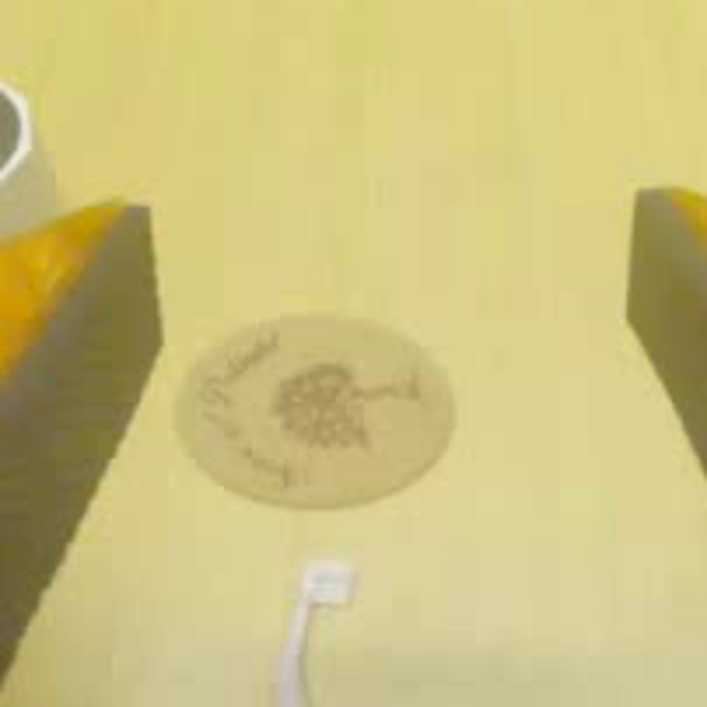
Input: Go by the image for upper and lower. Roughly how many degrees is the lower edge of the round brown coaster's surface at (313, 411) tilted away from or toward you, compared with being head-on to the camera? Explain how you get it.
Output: Normal (right, down, forward): x=0.01, y=-0.46, z=-0.89
Result: Toward me by 24°
